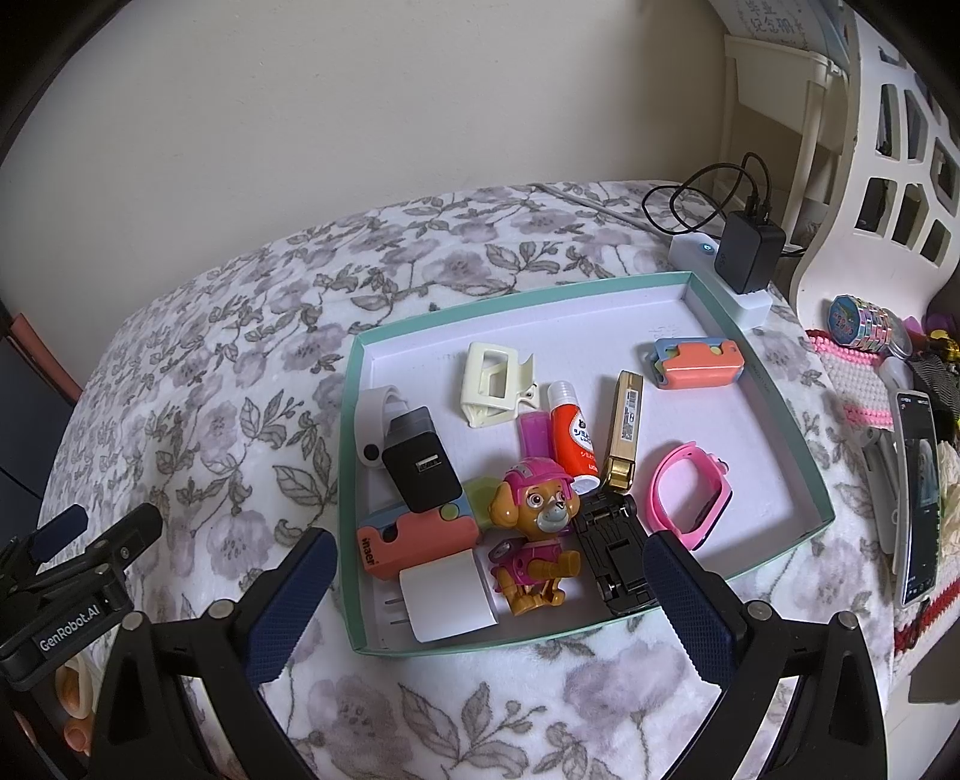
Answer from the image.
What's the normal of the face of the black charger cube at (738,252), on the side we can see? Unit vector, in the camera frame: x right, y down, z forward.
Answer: (-0.94, 0.34, -0.04)
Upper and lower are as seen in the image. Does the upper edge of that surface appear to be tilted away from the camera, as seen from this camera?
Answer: no
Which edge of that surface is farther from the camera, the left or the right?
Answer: left
